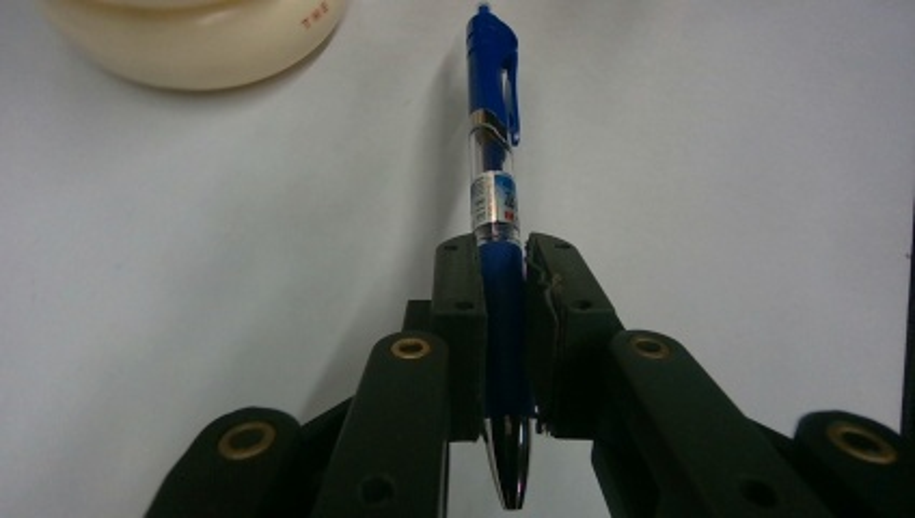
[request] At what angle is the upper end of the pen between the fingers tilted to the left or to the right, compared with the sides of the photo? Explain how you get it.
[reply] Ends: upper (x=486, y=5); lower (x=512, y=508)
Result: To the left by 3 degrees.
